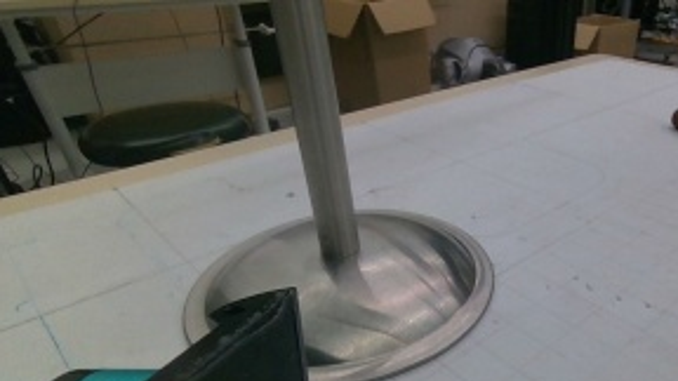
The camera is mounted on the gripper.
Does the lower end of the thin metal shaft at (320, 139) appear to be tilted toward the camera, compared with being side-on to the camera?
No.
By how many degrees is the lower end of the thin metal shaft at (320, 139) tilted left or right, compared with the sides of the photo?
11° right.
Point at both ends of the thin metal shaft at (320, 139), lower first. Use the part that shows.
(343, 260) and (294, 0)
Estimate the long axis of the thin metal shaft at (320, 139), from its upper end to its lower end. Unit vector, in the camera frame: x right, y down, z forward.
x=0.13, y=0.89, z=0.43
